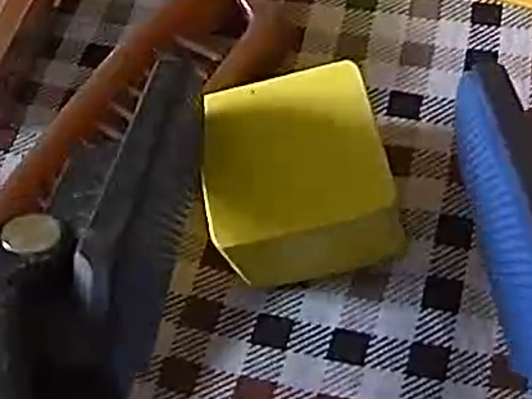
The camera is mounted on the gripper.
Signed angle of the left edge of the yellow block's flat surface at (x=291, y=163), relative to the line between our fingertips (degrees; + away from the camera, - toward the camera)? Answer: 6
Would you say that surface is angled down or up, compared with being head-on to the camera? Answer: up
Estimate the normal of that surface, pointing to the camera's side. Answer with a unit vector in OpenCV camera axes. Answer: [-0.16, -0.34, -0.93]
